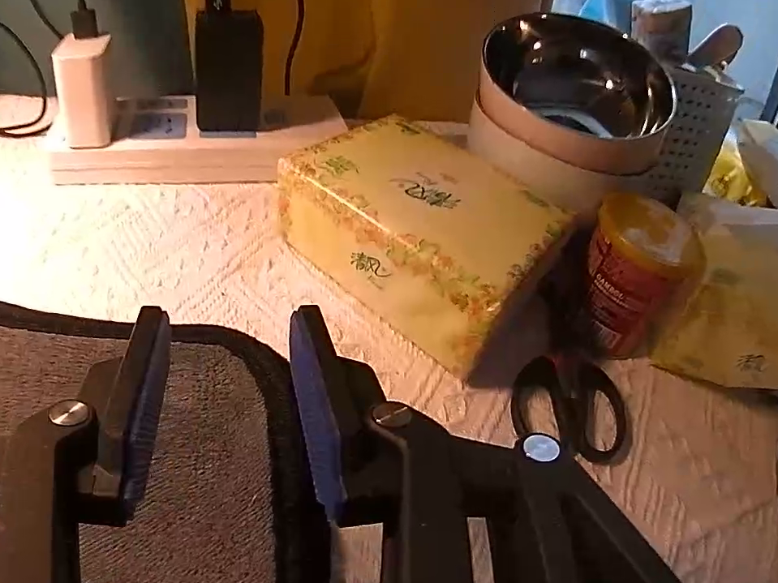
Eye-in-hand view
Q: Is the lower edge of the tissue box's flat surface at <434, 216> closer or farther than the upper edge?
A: closer
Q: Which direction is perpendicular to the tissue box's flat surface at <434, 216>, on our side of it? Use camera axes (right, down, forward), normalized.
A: (0.18, -0.66, -0.72)
